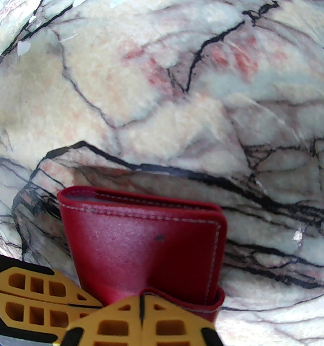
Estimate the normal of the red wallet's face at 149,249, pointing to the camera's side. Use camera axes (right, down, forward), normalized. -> (-0.23, 0.29, -0.93)
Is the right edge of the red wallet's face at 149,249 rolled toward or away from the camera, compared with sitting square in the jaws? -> Toward
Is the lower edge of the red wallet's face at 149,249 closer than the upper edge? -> No
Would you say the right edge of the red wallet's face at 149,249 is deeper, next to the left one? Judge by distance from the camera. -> No
